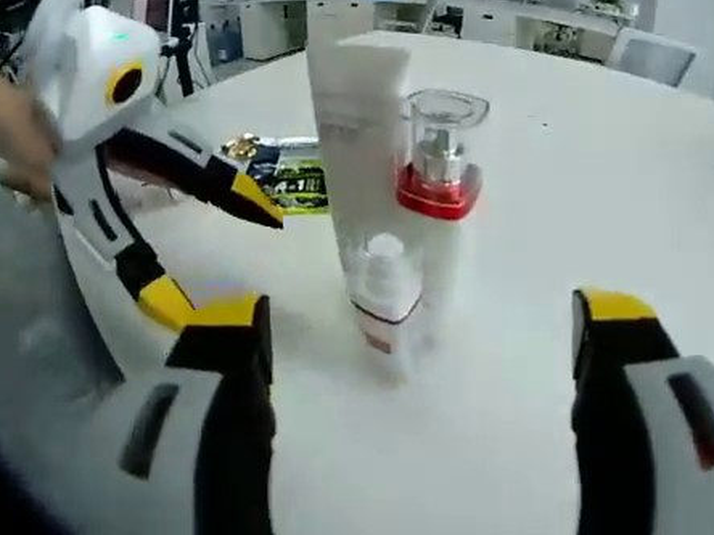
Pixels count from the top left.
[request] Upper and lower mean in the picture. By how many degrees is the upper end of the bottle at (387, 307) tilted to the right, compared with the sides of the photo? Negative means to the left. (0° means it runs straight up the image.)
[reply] -6
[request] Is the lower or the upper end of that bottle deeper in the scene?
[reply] The lower end.
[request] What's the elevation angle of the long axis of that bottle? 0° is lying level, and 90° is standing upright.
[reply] 82°.
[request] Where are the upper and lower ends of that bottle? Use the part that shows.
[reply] (380, 233) and (395, 380)
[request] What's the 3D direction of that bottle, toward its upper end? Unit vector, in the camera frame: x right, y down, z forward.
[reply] [-0.10, -0.75, -0.66]
